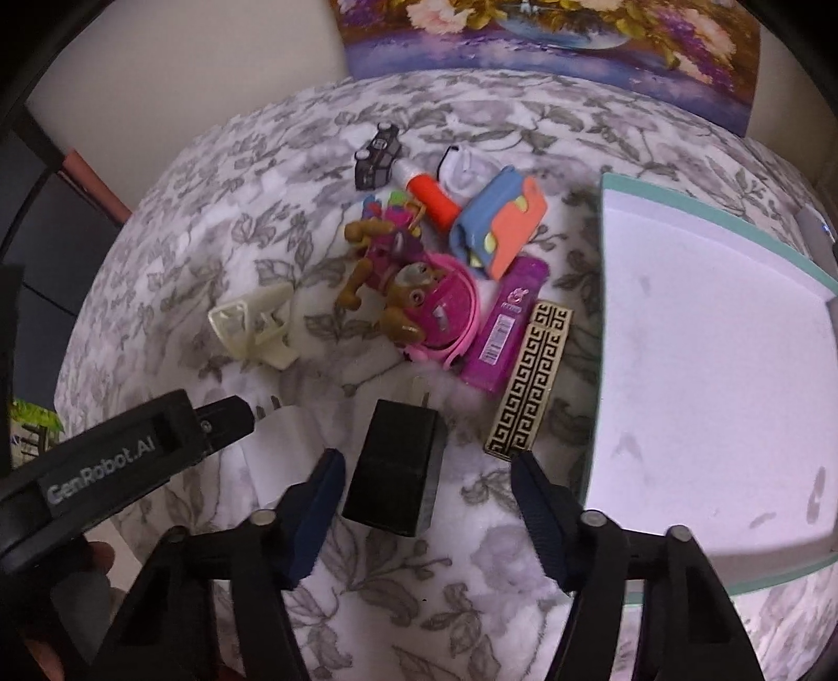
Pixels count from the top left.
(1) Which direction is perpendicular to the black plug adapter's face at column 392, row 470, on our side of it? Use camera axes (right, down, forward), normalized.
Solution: (-0.20, -0.44, -0.88)
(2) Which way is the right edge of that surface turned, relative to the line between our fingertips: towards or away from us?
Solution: Towards.
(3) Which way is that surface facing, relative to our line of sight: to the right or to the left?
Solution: Left.
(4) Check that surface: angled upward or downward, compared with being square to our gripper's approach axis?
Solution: Up.
